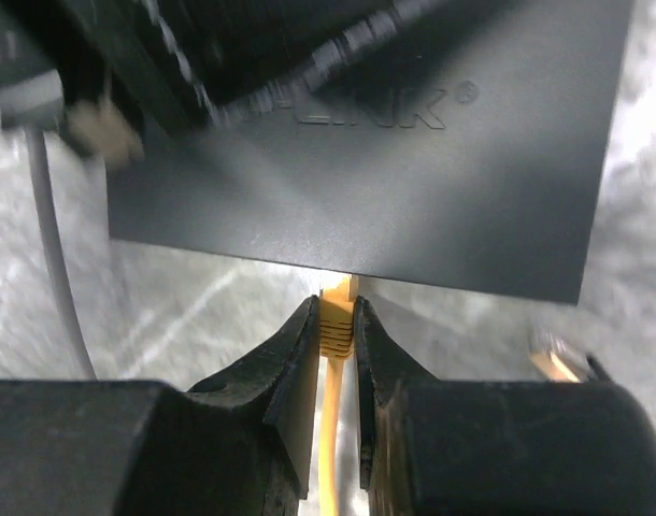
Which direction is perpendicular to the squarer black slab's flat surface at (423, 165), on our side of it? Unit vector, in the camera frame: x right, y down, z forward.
(-0.23, 0.18, -0.96)

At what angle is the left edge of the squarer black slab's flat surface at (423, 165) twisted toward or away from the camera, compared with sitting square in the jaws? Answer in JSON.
{"direction": "away", "degrees": 9}

